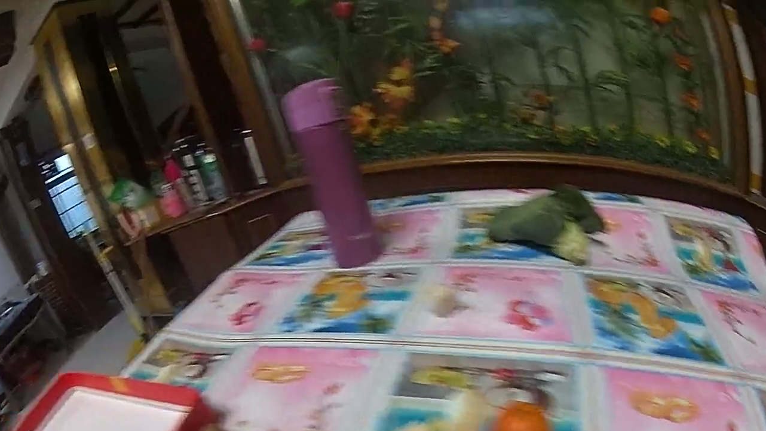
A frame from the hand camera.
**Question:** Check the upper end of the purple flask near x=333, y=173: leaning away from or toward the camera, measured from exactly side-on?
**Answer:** Toward.

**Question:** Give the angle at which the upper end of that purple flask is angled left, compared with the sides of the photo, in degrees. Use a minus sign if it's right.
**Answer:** 19

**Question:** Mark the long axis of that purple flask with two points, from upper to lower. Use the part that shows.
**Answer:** x=301, y=84 and x=363, y=265

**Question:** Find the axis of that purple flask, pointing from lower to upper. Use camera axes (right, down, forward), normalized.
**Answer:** (-0.24, -0.92, -0.30)

